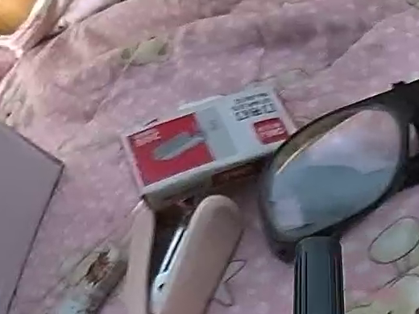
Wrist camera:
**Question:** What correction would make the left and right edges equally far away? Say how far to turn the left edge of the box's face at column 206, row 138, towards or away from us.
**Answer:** Turn it towards us by 5°.

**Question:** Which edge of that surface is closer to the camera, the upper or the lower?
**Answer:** Lower.

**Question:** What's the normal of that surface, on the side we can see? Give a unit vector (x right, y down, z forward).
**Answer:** (-0.07, -0.58, -0.81)

